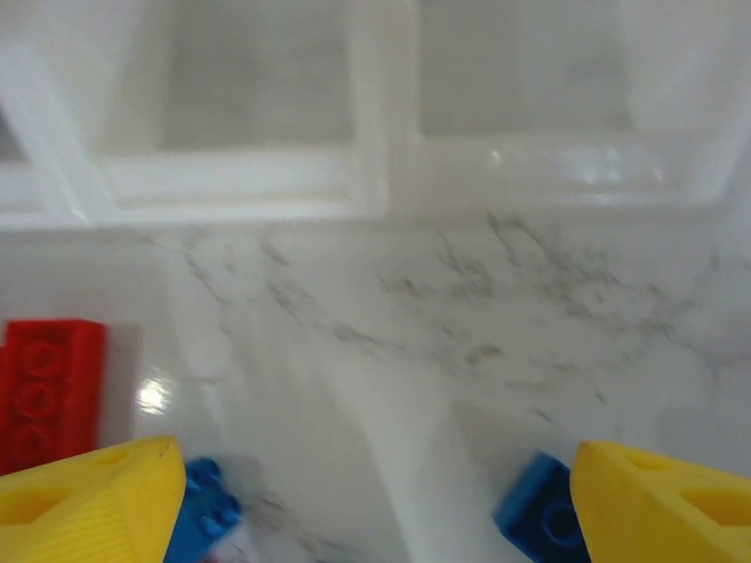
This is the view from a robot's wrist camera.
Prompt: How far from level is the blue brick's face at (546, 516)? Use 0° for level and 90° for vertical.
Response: 5 degrees

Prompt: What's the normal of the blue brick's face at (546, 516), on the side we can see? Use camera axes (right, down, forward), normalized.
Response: x=0.01, y=-0.19, z=-0.98

